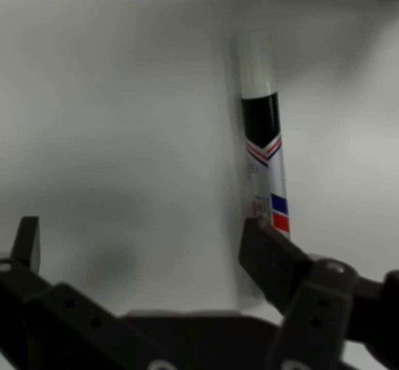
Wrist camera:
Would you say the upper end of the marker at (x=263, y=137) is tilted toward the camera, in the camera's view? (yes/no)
Yes

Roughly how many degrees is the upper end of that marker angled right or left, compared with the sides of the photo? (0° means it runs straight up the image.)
6 deg left

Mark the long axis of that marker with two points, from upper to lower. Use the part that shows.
(x=253, y=31) and (x=273, y=238)

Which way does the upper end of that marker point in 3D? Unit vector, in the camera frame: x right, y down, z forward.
x=-0.14, y=-0.91, z=-0.38

